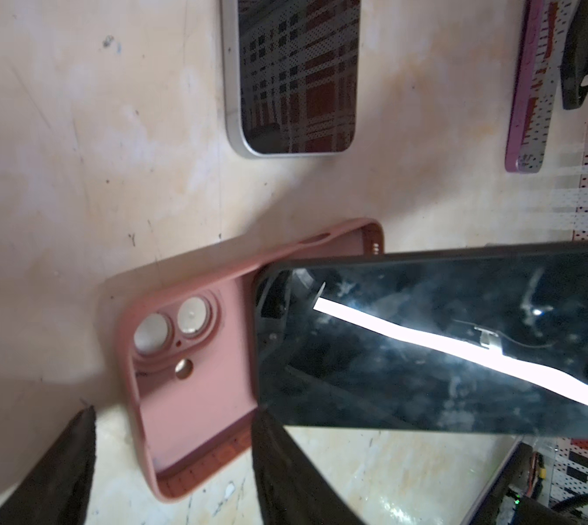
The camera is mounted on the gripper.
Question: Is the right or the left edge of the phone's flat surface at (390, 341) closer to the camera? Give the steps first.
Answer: Normal (right, down, forward): [0.21, 0.26, -0.94]
Result: Left.

